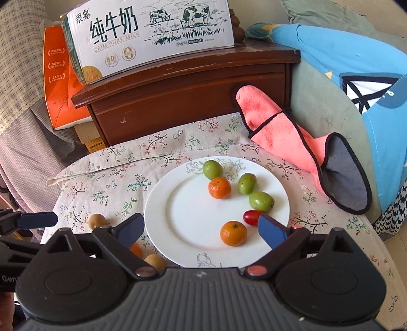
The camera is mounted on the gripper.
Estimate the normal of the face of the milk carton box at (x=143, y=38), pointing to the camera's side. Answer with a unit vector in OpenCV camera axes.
[0.12, 0.59, -0.80]
